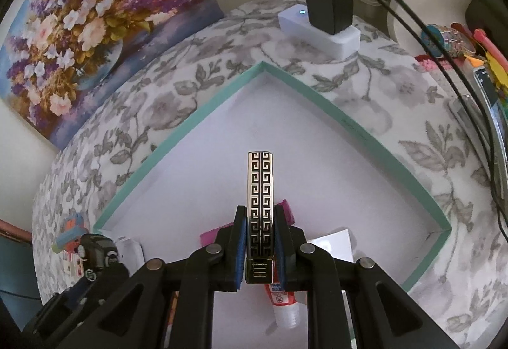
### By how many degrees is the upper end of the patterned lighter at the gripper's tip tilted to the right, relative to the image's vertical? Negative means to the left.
0

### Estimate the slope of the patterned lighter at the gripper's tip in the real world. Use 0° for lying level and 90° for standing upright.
9°.

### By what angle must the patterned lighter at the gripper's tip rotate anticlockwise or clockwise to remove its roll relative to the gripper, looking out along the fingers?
0°.

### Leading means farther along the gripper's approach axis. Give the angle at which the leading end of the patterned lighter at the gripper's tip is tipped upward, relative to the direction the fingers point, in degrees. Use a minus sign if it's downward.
63

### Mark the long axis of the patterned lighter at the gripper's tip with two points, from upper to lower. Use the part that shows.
260,151 and 260,283

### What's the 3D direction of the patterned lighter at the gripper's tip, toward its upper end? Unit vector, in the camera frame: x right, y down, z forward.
(0.01, -0.99, 0.14)

